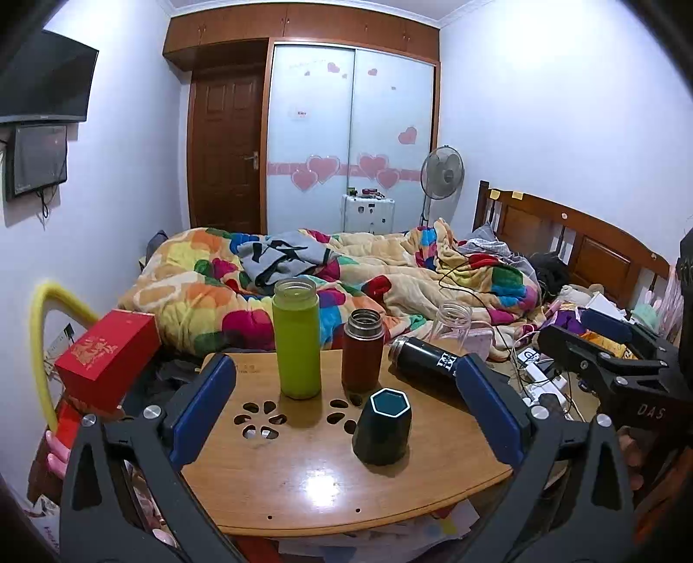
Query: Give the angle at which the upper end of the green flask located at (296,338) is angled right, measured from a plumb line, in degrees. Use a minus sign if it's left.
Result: 0
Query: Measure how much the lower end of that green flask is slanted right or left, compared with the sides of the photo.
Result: 2° right.
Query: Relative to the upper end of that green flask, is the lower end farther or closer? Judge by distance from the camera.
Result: Farther.
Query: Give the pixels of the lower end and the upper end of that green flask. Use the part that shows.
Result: (299,399) and (294,277)
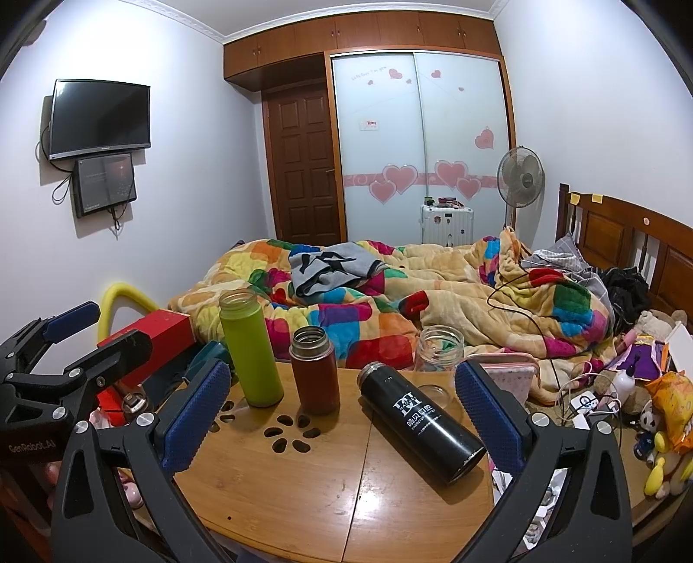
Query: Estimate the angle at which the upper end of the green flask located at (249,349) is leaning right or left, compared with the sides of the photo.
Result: 15° left.
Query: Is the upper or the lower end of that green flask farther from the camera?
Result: Lower.
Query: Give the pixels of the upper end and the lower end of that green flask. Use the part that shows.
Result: (235,289) and (267,407)
